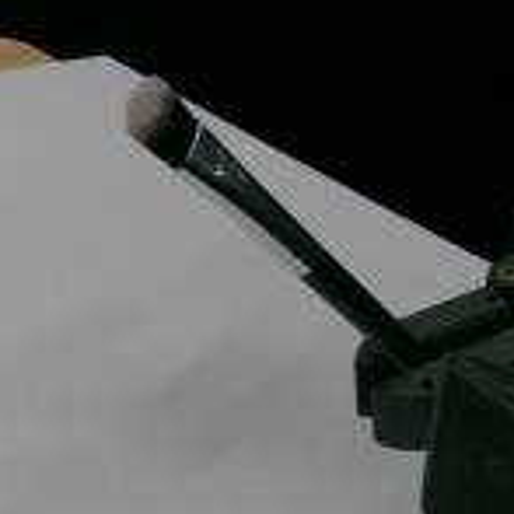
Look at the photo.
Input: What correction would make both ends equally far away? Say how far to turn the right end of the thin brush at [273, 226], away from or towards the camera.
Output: Turn it 49° towards the camera
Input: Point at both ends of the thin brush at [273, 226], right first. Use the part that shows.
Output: [422, 363] and [130, 95]
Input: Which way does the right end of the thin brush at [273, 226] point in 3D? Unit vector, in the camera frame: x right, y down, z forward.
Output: [0.52, 0.46, 0.72]
